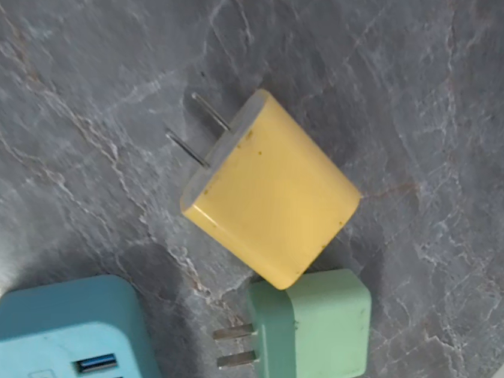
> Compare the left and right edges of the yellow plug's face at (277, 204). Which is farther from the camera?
right
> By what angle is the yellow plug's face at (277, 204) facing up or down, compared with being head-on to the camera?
down by 15 degrees
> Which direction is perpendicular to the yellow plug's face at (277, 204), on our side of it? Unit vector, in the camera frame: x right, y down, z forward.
[0.17, 0.22, -0.96]
